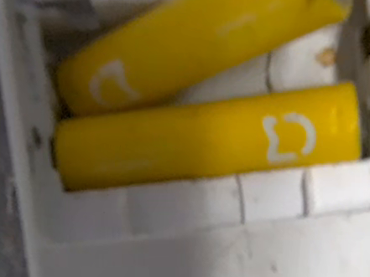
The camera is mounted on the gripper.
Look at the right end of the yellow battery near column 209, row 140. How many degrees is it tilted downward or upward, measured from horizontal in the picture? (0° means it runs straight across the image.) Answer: up by 7 deg
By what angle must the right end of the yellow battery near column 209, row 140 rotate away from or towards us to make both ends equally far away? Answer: turn it away from us by 7 deg
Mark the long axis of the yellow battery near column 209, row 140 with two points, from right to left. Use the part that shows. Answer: column 360, row 122 and column 54, row 158
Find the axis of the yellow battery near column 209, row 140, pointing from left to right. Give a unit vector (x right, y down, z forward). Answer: [0.98, -0.12, -0.15]
